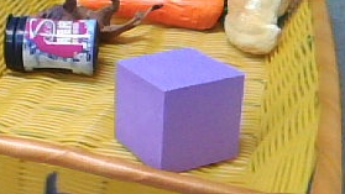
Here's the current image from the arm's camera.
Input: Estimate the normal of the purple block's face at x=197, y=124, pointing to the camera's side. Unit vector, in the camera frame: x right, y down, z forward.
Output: [0.53, 0.42, -0.74]
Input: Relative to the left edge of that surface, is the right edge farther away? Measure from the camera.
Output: yes
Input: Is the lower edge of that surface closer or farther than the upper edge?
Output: farther
